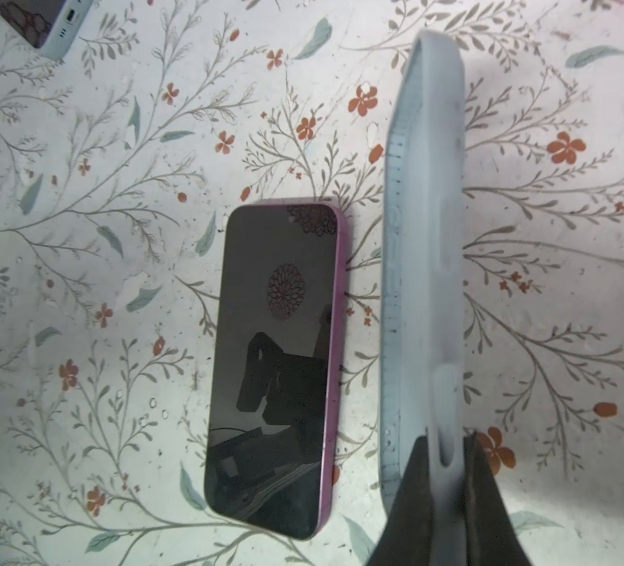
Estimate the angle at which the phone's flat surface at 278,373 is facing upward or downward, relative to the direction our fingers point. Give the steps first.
Normal (right, down, forward): (-0.62, -0.05, -0.78)
Fingers: (0.36, -0.46, 0.81)
Result: Up by 30 deg.
